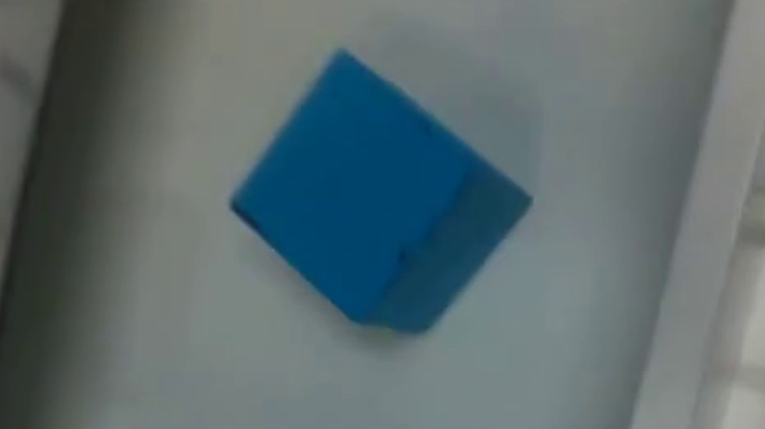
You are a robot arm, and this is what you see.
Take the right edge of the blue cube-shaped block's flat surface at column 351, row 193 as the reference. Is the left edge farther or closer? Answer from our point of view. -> farther
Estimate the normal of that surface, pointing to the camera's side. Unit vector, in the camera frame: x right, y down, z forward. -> x=-0.36, y=-0.14, z=-0.92
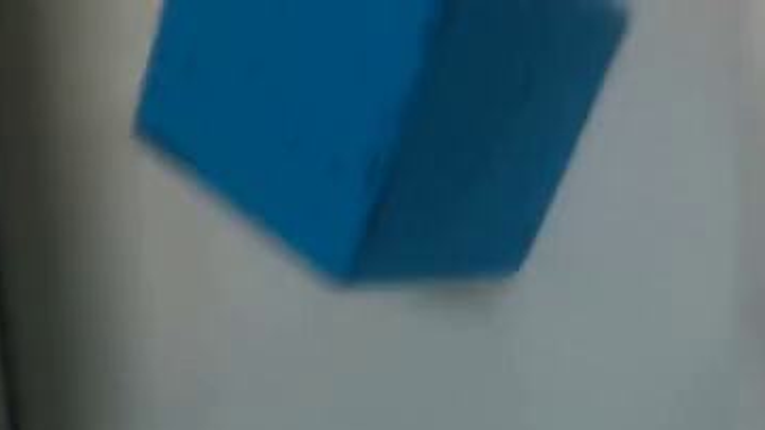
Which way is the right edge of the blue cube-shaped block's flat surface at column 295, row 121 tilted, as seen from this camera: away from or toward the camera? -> toward
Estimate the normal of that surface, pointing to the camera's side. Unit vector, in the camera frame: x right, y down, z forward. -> x=-0.57, y=0.06, z=-0.82
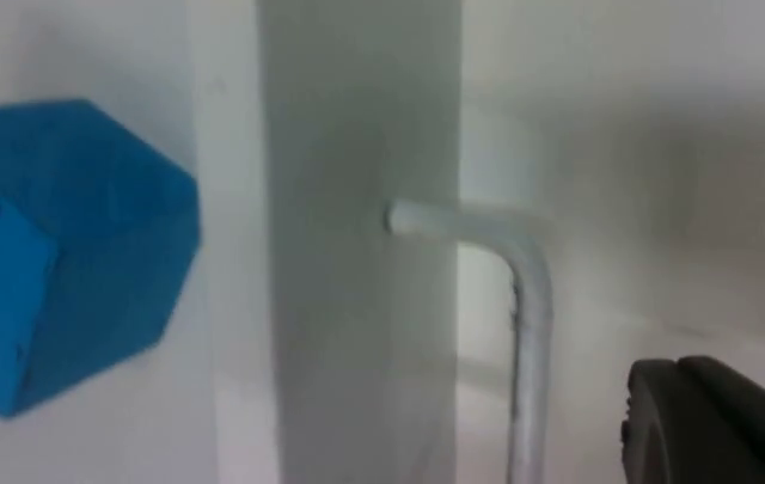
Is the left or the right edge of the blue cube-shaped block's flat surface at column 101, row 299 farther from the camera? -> right
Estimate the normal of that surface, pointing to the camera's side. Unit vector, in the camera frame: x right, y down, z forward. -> x=0.83, y=0.51, z=-0.22
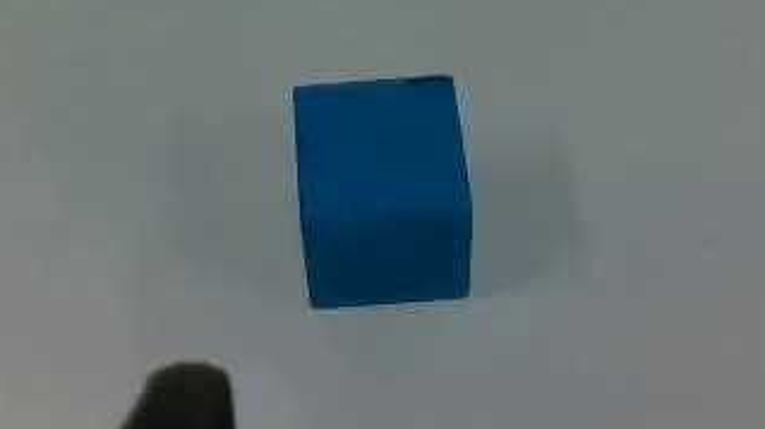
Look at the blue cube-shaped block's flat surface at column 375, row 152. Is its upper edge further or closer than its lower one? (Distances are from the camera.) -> further
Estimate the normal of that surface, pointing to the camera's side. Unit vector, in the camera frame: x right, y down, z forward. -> x=-0.04, y=-0.56, z=-0.83
